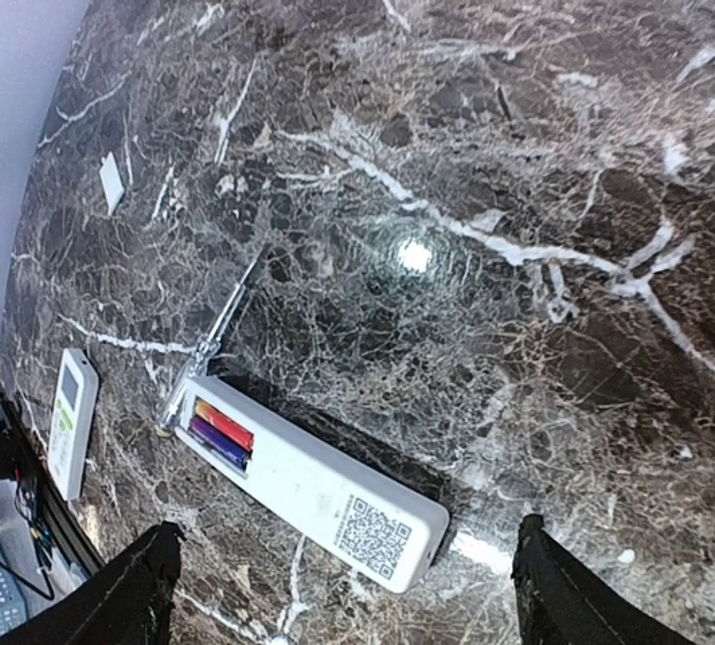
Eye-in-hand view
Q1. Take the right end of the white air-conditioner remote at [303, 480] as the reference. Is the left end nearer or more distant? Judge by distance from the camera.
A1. more distant

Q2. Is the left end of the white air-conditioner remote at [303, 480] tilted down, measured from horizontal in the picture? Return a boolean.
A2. false

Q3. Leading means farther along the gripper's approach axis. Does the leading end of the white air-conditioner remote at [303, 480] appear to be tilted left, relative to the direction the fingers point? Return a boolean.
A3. true

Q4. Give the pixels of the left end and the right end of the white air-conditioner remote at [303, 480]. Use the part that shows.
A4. [183, 387] and [429, 565]

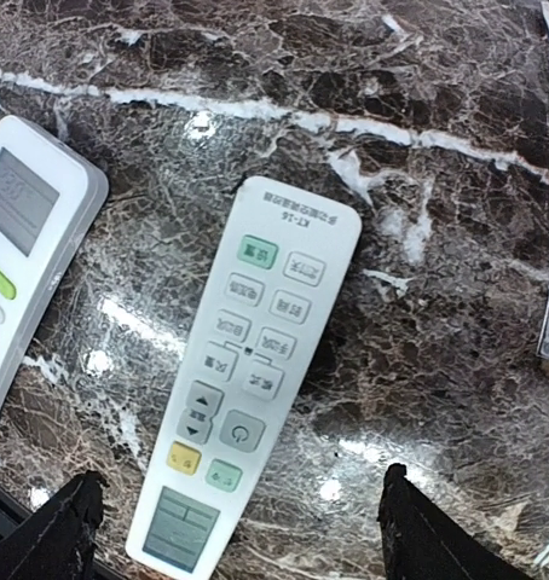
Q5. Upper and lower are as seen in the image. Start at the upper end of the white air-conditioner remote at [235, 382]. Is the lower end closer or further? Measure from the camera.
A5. further

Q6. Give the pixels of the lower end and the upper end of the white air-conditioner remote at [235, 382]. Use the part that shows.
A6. [165, 575] and [300, 189]

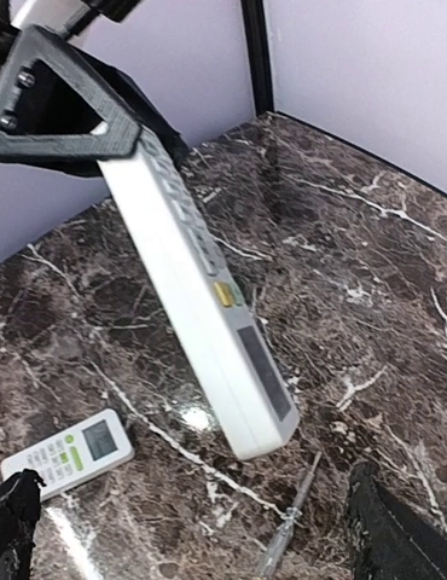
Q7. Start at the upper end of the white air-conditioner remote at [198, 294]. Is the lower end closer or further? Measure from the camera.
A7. closer

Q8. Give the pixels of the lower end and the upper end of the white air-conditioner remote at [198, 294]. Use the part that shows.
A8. [273, 449] and [123, 140]

